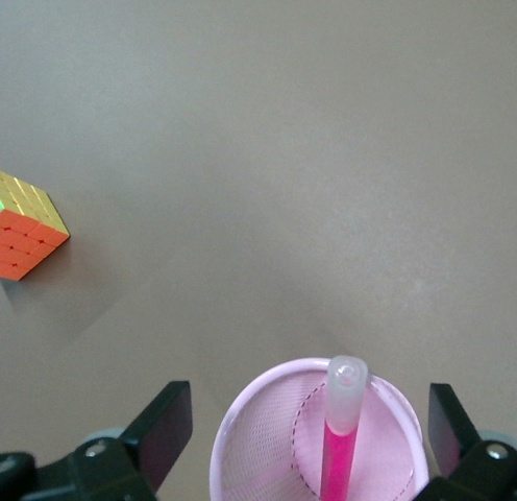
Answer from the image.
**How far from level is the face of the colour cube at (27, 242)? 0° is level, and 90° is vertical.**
88 degrees

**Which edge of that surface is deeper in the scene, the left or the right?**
the right edge

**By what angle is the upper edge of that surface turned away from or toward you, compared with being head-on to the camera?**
44 degrees toward me

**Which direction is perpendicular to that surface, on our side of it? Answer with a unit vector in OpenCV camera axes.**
x=0.53, y=0.68, z=-0.50

